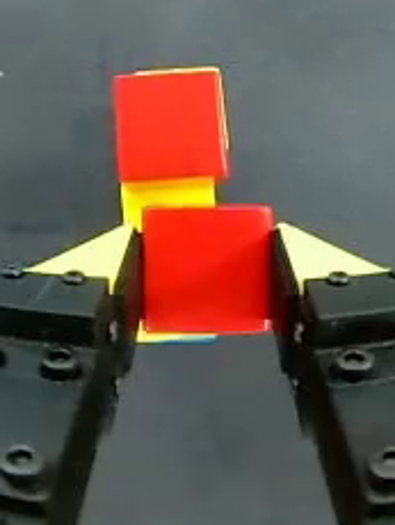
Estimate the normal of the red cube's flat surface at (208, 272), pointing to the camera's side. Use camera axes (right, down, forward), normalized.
x=-0.03, y=0.19, z=-0.98
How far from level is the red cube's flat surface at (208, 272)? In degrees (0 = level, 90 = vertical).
8 degrees
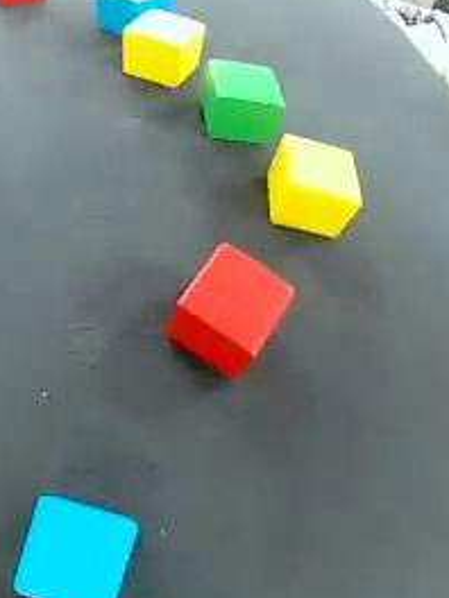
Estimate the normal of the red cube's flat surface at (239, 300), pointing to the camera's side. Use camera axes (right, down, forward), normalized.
x=0.21, y=-0.40, z=-0.89
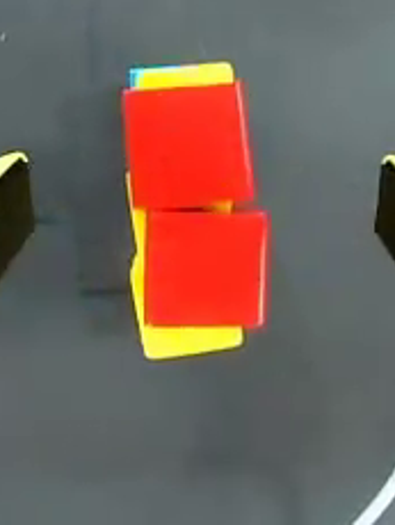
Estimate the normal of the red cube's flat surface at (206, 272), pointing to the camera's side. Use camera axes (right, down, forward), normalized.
x=0.05, y=0.22, z=-0.97
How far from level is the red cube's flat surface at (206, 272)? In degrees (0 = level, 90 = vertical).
3 degrees
